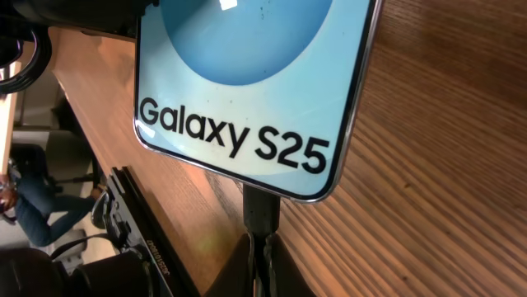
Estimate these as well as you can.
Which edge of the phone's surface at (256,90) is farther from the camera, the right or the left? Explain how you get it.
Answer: Normal (right, down, forward): [-0.42, 0.12, -0.90]
Result: left
